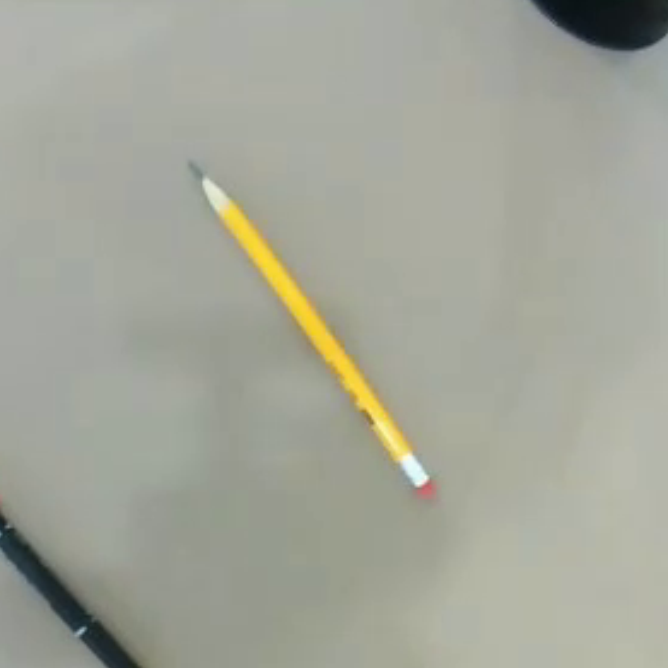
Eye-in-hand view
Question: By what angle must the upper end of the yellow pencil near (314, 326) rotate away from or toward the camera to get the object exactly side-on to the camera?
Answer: Turn it 4° toward the camera

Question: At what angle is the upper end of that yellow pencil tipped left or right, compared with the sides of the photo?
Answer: 36° left

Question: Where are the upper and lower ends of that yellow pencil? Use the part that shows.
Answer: (190, 163) and (429, 496)

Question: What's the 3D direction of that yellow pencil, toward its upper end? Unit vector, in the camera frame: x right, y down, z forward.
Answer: (-0.57, -0.82, 0.05)

